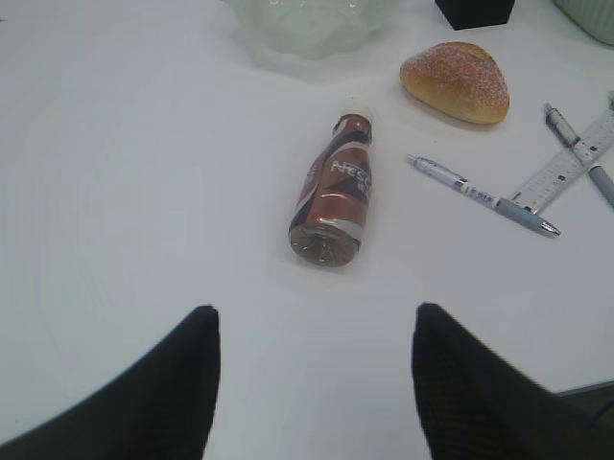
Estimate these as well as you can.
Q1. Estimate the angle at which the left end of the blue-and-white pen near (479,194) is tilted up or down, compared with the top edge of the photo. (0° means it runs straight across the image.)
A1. 28 degrees up

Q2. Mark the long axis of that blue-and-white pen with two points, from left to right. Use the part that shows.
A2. (408,157) and (558,236)

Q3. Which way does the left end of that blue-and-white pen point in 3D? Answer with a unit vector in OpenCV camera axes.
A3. x=-0.78, y=-0.52, z=0.36

